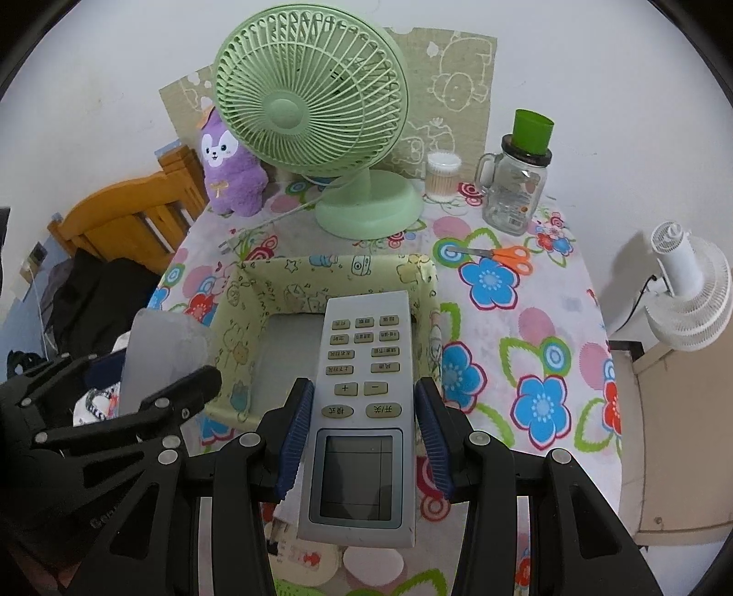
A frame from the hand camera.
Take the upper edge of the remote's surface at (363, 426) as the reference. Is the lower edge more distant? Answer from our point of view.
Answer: no
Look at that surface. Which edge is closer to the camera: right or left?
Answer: right
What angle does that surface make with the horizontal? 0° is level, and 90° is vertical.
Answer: 8°
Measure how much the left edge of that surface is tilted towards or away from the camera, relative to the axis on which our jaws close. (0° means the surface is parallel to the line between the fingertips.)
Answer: away by 13°
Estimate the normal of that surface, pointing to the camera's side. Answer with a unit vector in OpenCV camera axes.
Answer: [-0.22, -0.59, -0.78]
